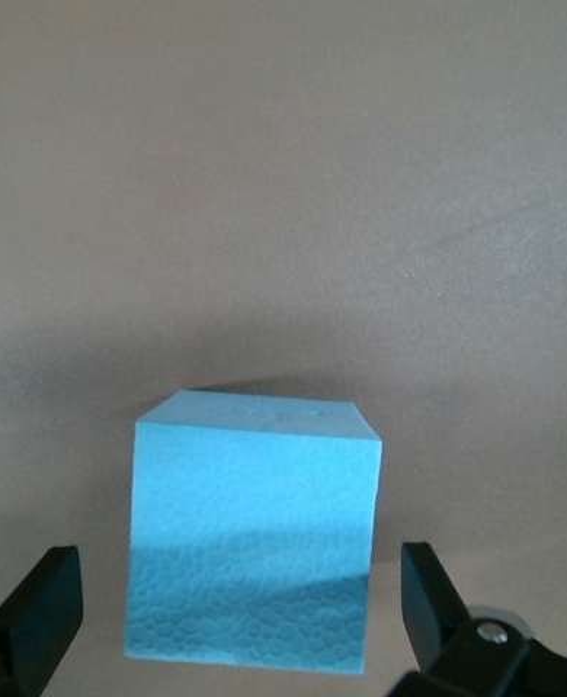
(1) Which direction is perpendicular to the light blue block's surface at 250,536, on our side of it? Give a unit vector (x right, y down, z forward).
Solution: x=-0.02, y=0.01, z=-1.00
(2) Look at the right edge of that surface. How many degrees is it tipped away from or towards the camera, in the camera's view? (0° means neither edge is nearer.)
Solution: 5 degrees towards
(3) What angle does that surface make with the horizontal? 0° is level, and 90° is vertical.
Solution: 2 degrees
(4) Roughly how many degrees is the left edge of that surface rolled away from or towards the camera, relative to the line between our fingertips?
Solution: 2 degrees away
